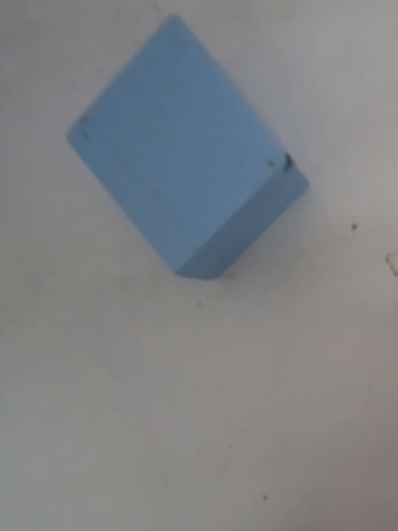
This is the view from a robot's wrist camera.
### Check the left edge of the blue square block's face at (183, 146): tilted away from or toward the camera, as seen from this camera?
Away.

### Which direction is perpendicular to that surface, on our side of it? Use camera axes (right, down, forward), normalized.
(-0.51, -0.03, -0.86)

